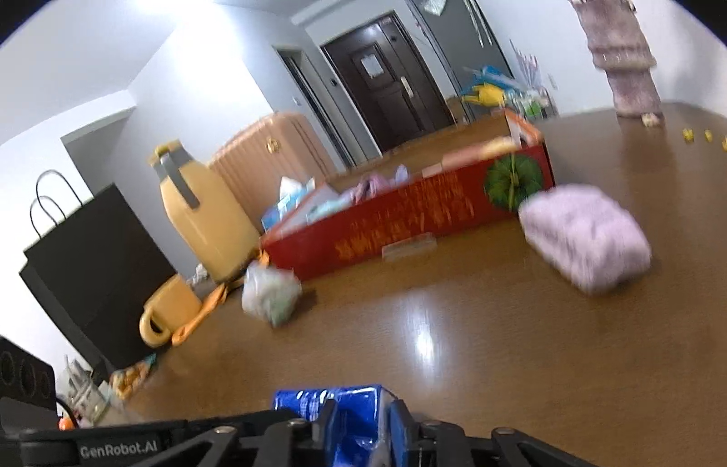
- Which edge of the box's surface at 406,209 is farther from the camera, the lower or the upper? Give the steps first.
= Normal (right, down, forward): [-0.21, 0.50, -0.84]
Result: Lower.
